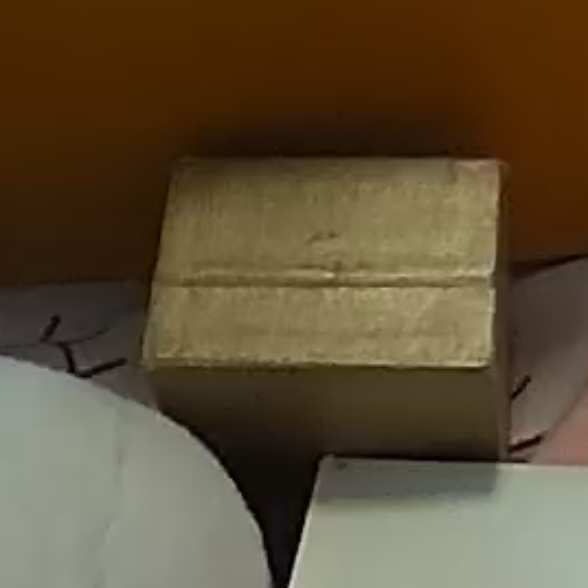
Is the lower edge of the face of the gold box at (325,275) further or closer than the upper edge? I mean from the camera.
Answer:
Closer.
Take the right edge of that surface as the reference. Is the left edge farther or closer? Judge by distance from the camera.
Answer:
Farther.
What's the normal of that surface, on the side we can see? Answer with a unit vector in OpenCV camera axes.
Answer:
(-0.14, -0.50, -0.85)
